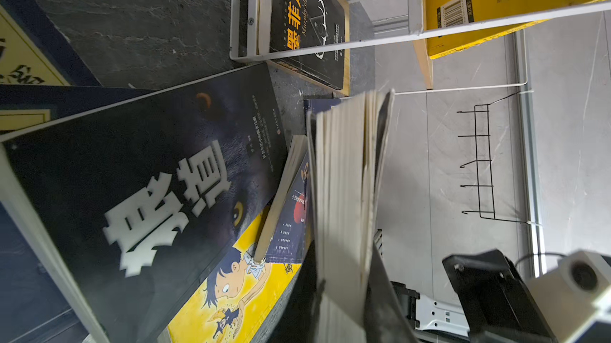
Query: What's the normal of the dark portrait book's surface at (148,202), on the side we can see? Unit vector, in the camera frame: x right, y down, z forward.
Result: x=0.92, y=0.03, z=-0.39
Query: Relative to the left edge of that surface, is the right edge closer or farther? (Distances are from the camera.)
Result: Farther.
